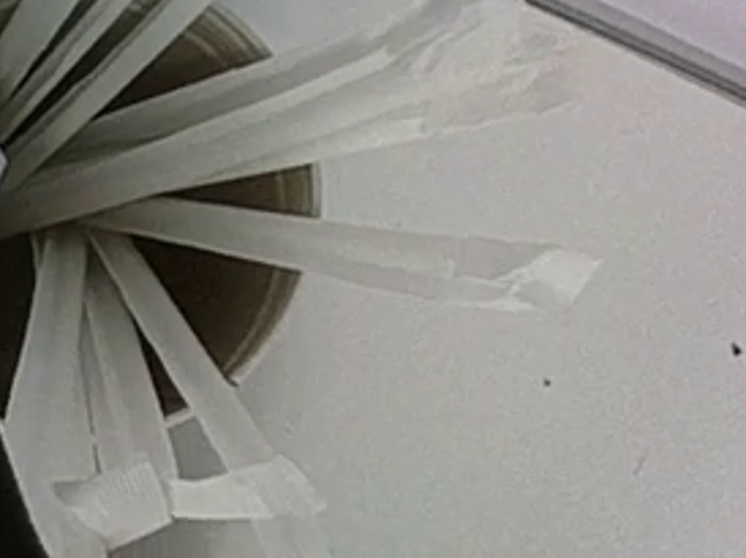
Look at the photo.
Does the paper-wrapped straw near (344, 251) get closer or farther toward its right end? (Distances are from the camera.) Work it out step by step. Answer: Ends: right (593, 287); left (98, 203)
Axis, left to right (right, down, forward): (0.85, 0.18, -0.50)
Result: Closer.
